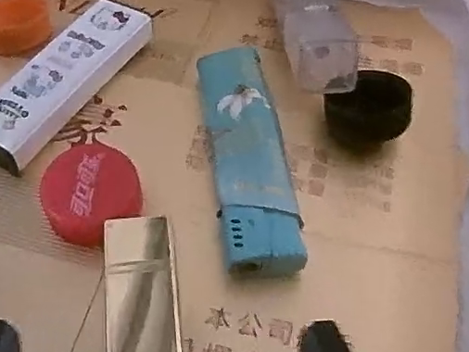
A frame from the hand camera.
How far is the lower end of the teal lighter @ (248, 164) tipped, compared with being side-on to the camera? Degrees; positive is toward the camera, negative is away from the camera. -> 37
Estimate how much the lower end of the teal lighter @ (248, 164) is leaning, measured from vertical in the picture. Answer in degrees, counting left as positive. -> -12
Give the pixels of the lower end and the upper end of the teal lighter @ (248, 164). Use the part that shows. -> (270, 279) and (223, 50)
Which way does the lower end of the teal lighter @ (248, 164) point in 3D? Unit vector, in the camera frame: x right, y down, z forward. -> x=0.15, y=0.81, z=-0.57
